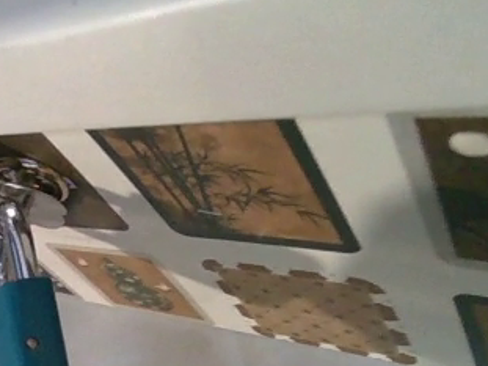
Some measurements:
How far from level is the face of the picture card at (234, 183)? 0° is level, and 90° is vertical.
87°

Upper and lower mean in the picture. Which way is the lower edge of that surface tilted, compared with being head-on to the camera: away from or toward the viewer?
away from the viewer

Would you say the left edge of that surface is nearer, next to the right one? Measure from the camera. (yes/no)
no

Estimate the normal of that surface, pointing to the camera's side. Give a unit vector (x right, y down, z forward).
[-0.28, 0.83, -0.48]

